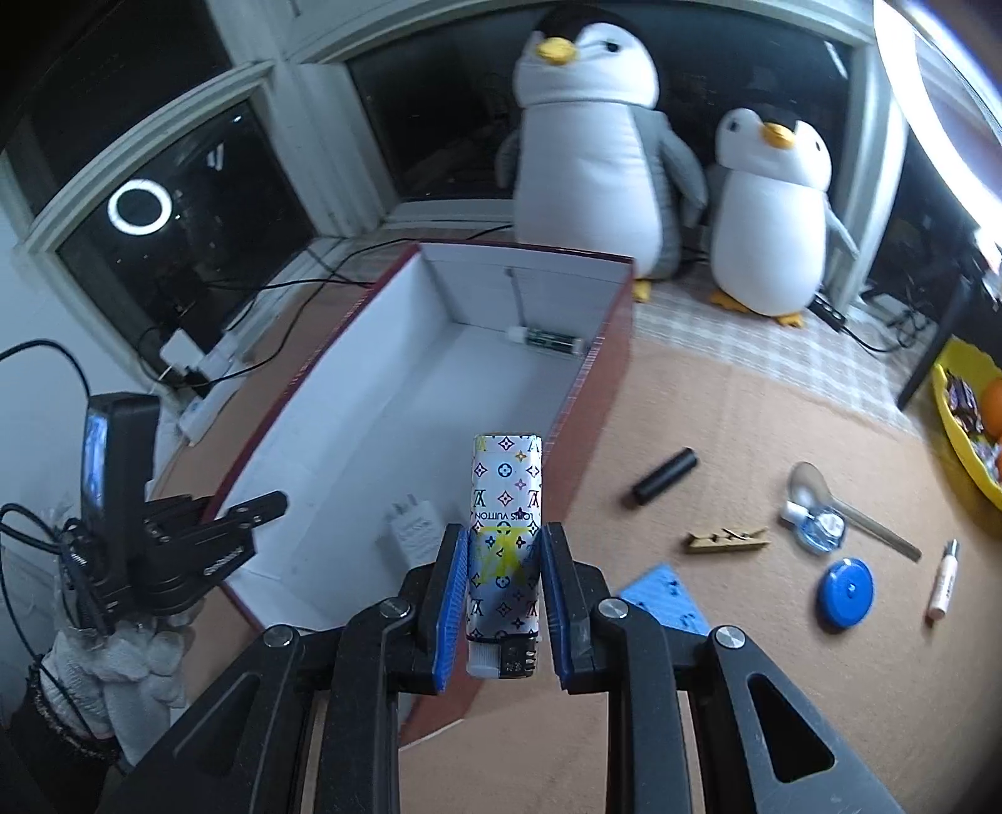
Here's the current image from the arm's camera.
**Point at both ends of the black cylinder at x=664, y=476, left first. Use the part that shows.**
x=633, y=499 and x=695, y=453

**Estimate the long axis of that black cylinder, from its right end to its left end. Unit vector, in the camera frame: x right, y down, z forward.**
(-0.85, 0.51, -0.14)

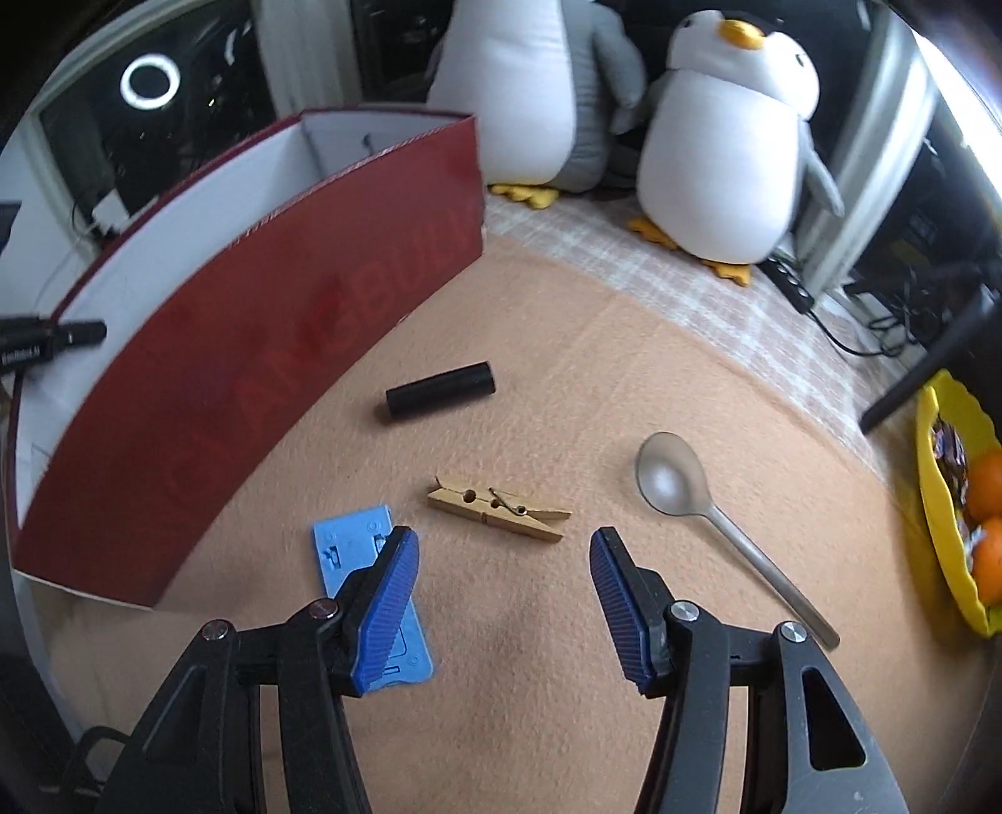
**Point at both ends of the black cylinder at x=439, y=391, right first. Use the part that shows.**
x=492, y=375 and x=387, y=407

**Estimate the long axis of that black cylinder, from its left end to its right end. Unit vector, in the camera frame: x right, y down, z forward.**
(0.95, -0.29, 0.15)

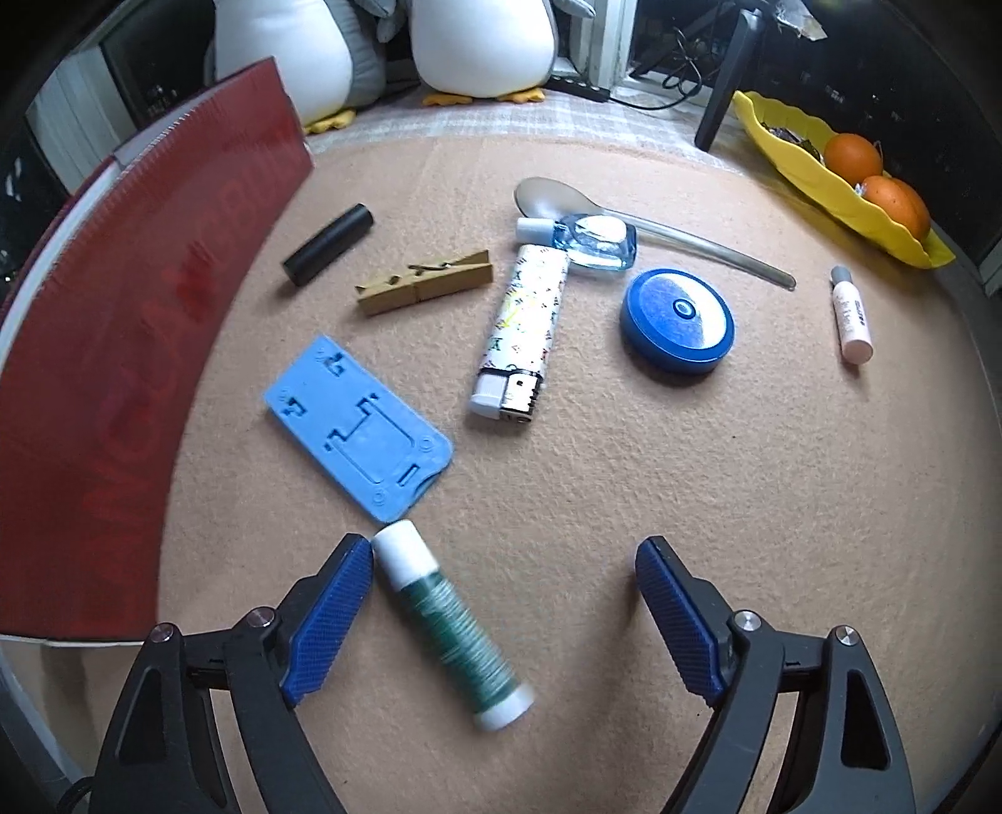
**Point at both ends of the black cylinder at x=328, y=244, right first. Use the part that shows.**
x=370, y=213 and x=288, y=277

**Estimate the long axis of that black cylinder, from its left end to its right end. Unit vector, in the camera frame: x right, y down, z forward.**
(0.63, -0.71, 0.32)

